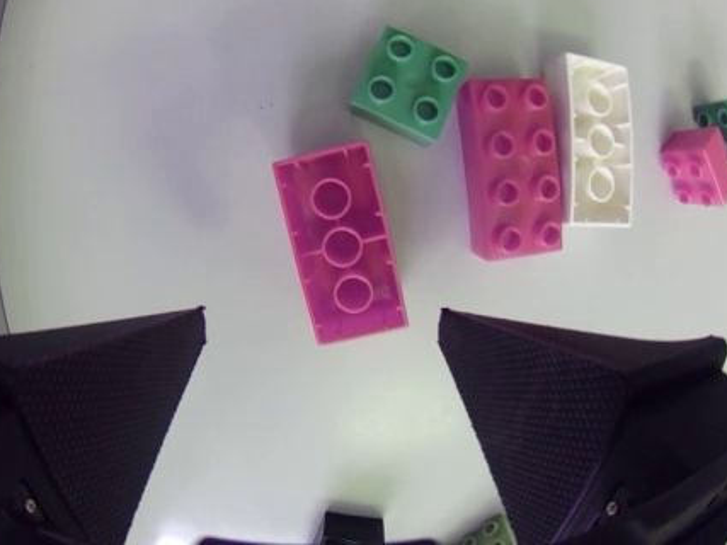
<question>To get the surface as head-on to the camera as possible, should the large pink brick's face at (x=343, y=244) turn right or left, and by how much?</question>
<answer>0°</answer>
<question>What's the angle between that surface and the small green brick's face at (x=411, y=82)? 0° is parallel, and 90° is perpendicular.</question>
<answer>1°</answer>
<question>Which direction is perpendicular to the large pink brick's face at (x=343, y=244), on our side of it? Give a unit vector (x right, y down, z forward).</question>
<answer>[0.06, 0.20, -0.98]</answer>
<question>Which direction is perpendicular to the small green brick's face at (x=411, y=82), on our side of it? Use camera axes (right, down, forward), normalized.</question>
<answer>[0.07, 0.19, -0.98]</answer>
